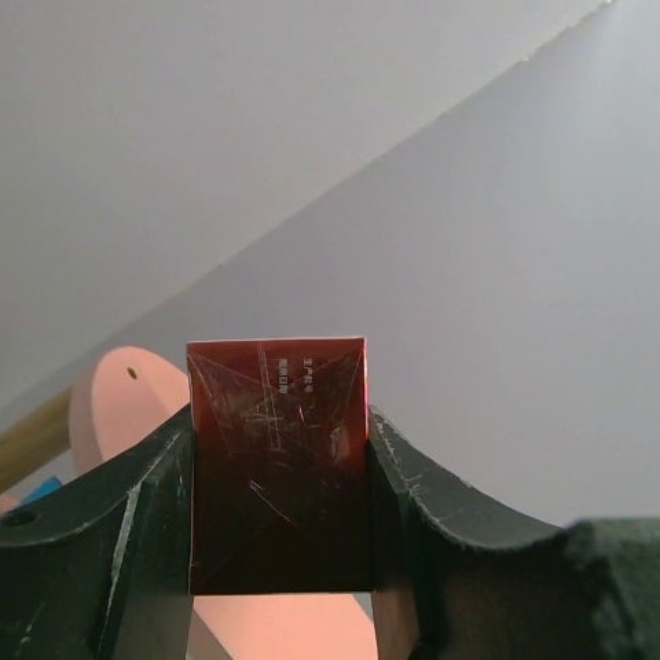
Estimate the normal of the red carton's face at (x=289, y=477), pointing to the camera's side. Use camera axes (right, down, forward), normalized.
x=-0.01, y=-0.16, z=-0.99
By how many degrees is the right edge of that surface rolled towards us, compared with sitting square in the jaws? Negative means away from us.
3
